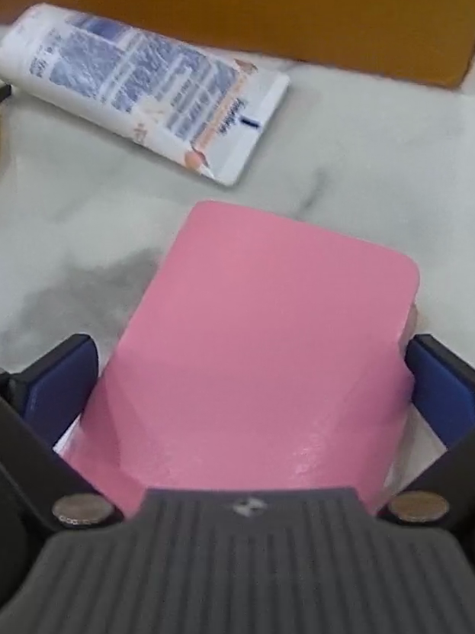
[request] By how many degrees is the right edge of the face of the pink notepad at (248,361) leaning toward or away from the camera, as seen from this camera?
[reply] Toward the camera by 5 degrees.
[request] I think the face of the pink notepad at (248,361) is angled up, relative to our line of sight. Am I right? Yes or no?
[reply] Yes.
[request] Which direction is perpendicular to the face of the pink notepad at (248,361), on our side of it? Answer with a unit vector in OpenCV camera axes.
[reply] [-0.09, -0.43, -0.90]
